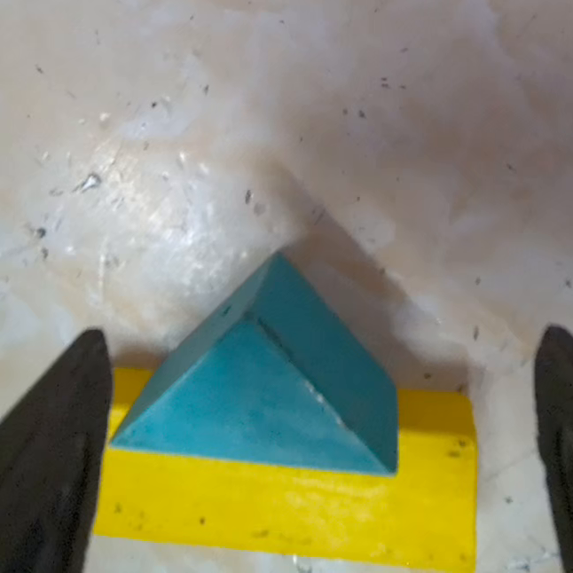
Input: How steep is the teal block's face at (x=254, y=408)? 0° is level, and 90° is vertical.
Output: 4°.
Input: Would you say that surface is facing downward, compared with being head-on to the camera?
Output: Yep.
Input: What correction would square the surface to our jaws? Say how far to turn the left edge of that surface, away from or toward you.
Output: Turn it 5° toward me.
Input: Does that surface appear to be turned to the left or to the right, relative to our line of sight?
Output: Left.
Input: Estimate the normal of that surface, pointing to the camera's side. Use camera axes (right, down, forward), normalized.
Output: x=-0.13, y=0.44, z=-0.89
